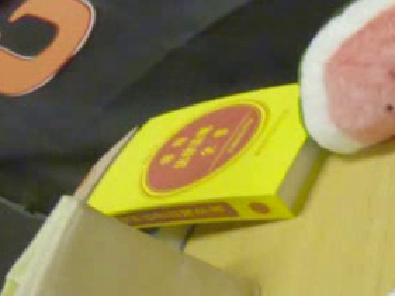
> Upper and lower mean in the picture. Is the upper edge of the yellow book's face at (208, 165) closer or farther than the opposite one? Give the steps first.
Normal (right, down, forward): x=-0.57, y=-0.64, z=-0.52
Result: farther
